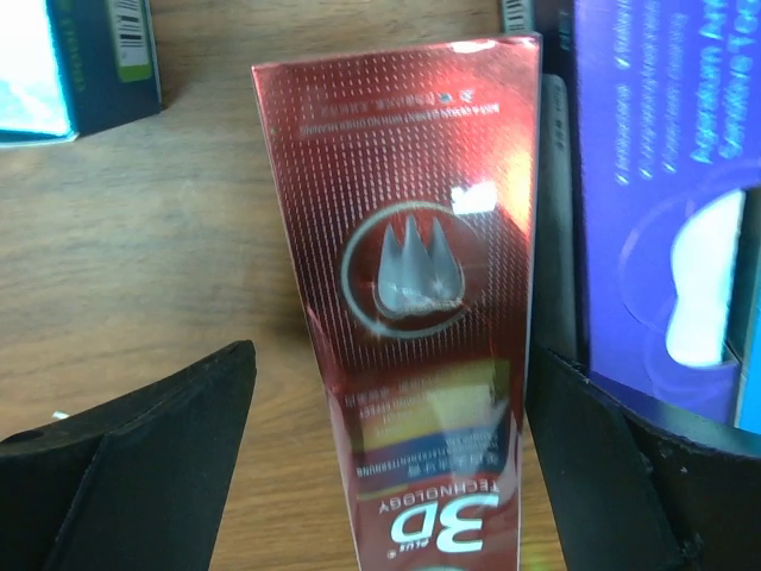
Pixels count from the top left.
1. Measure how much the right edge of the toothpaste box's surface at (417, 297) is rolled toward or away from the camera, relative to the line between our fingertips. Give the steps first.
Normal (right, down, forward): [0.08, 0.46, -0.88]
Line between the fingertips: [1.00, 0.00, -0.02]
Result: 6 degrees away
